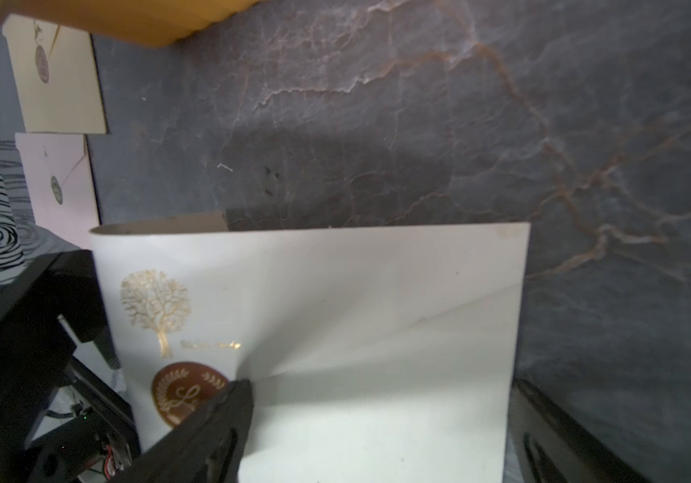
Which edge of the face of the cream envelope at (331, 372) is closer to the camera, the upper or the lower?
the upper edge
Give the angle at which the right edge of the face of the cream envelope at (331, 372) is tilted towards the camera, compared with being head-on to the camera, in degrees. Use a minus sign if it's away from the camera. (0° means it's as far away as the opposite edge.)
10
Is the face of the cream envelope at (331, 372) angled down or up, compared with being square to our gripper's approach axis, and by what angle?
19 deg up
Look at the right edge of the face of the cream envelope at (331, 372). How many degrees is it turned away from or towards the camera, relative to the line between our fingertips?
1 deg away from the camera
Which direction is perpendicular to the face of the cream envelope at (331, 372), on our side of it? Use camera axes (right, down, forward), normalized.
(-0.12, 0.14, -0.98)
